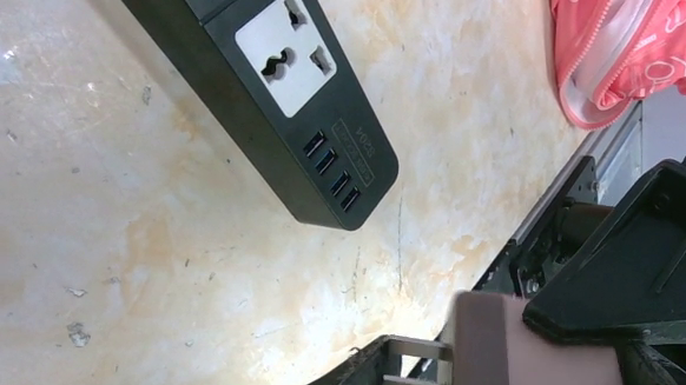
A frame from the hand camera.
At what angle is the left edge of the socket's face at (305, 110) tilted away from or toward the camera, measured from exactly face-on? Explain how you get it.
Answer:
Normal (right, down, forward): [0.70, 0.10, -0.71]
Result: 41 degrees toward
